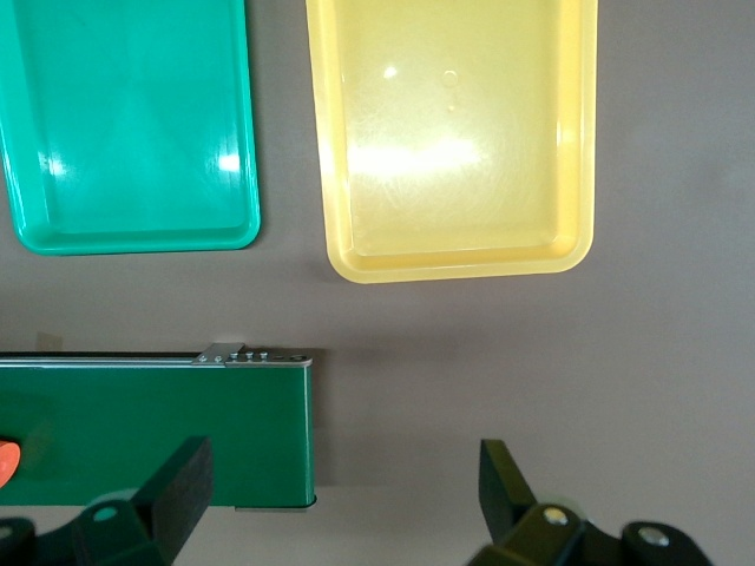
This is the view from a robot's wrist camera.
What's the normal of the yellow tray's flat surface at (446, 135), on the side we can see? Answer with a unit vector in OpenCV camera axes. (-0.02, 0.18, -0.98)
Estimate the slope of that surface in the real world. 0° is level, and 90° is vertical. 0°
